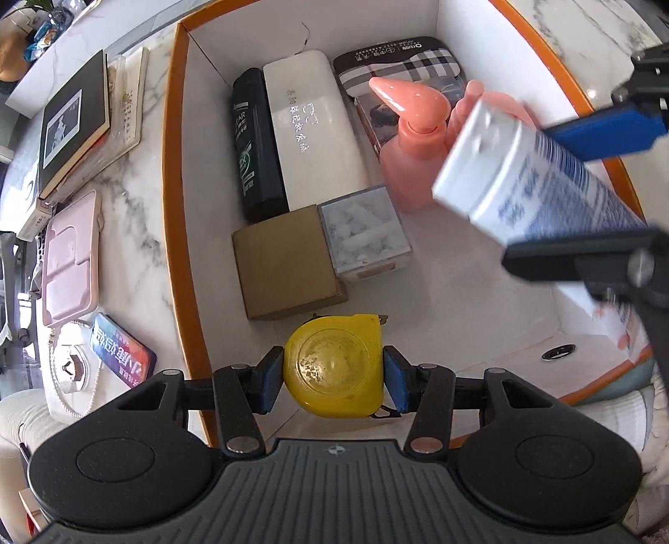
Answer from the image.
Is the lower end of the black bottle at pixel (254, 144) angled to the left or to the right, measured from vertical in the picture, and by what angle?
right by 9°
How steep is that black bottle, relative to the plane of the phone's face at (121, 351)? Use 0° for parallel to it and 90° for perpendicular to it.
3°
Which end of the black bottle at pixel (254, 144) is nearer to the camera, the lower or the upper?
lower
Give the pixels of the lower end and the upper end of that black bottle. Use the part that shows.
(267, 220) and (244, 69)
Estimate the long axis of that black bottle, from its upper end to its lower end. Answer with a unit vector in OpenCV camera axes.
x=0.23, y=0.96, z=-0.16
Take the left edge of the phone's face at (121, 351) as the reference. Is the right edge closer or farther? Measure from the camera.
closer
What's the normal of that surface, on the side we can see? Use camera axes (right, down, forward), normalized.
x=-0.16, y=-0.18, z=-0.97
